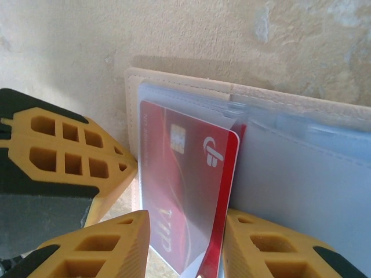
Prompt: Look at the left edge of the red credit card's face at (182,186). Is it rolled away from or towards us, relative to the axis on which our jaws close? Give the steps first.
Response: Normal (right, down, forward): x=-0.71, y=0.21, z=-0.68
Line between the fingertips: x=1.00, y=0.00, z=-0.01
Result: Away from us

